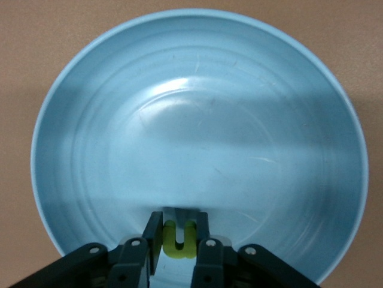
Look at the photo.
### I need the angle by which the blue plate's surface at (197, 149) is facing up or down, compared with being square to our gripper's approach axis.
down by 8°

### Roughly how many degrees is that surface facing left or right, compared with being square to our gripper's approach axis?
left by 5°

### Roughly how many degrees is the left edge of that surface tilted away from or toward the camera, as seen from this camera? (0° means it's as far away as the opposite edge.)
away from the camera by 4°

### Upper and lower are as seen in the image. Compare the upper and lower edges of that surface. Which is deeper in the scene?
the lower edge

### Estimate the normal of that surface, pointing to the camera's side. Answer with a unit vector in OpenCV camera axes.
[-0.09, 0.21, -0.97]

